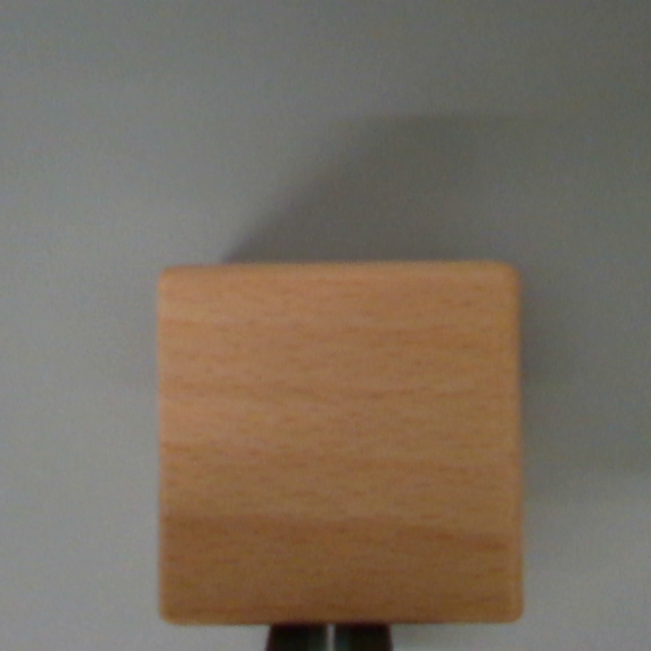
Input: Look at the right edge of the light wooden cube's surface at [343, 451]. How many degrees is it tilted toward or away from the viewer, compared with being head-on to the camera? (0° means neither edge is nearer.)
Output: Toward by 2 degrees
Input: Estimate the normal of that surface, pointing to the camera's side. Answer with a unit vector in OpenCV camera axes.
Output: (-0.05, 0.05, -1.00)
